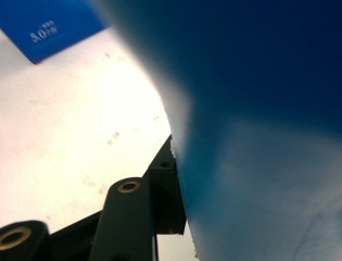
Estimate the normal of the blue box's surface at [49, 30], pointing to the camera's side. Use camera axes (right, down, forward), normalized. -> [0.62, 0.56, -0.55]
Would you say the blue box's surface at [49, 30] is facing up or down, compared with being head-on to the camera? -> down
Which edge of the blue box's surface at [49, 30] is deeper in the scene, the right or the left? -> the right edge
